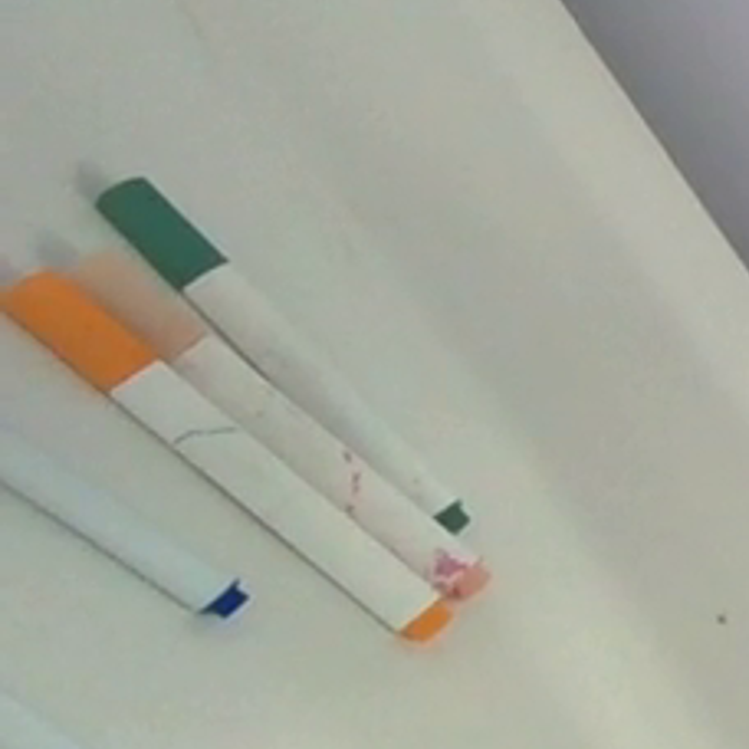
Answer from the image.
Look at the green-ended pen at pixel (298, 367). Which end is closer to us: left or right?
The right end
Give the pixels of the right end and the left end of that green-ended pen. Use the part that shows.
(462, 527) and (109, 187)
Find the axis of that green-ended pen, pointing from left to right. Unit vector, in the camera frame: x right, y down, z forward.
[0.63, 0.76, -0.14]
